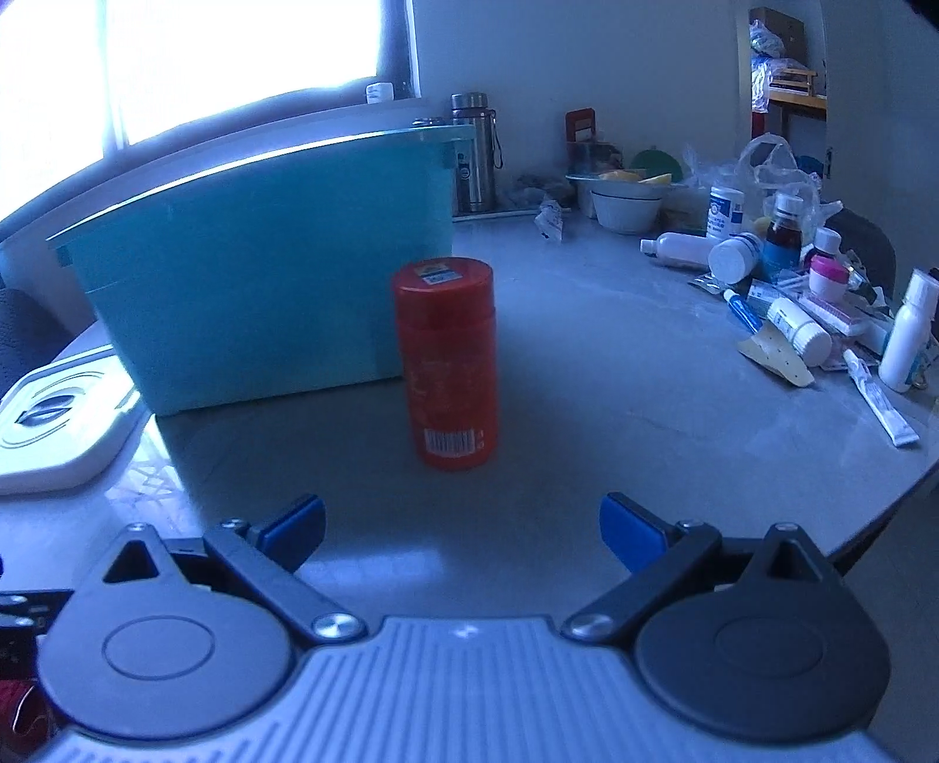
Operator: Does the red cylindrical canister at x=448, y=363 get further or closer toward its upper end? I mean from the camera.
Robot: closer
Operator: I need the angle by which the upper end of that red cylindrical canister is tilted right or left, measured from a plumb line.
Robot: 2 degrees right
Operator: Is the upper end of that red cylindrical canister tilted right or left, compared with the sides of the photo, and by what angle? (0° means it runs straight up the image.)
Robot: 4 degrees left
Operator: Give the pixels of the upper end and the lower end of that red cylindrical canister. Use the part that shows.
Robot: x=441, y=257 and x=455, y=470
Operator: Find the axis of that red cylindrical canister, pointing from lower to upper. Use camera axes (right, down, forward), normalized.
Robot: x=-0.03, y=-0.85, z=-0.53
